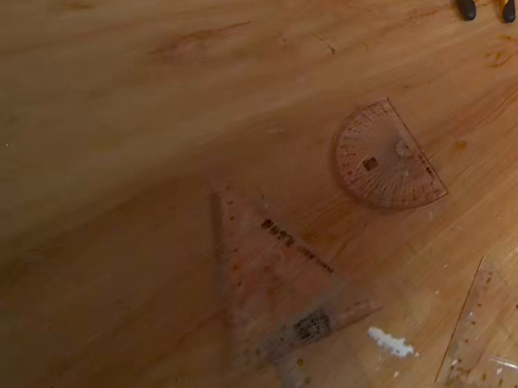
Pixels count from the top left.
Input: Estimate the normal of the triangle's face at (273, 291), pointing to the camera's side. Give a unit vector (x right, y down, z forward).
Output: x=0.03, y=-0.56, z=-0.83
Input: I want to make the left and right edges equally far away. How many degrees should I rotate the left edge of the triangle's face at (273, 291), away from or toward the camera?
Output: Turn it away from the camera by 2°
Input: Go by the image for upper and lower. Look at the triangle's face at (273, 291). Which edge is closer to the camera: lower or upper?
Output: The lower edge
